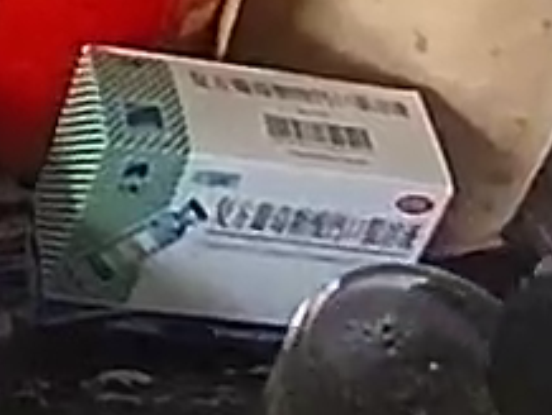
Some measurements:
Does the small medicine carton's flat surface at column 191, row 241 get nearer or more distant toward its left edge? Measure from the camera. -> nearer
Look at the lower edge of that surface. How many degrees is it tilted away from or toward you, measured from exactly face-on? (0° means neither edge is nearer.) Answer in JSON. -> {"direction": "away", "degrees": 45}
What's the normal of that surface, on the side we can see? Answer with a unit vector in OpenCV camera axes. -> [0.17, 0.69, -0.70]
